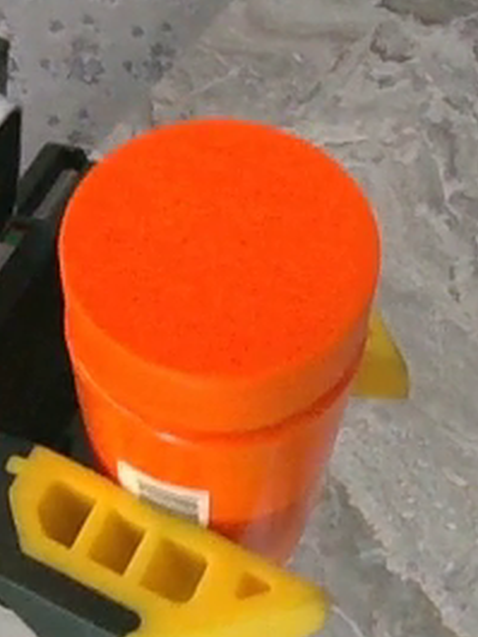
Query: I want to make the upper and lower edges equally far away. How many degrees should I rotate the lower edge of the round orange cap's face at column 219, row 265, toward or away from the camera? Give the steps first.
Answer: Normal (right, down, forward): [0.09, -0.46, -0.88]
Result: Turn it away from the camera by 31°.
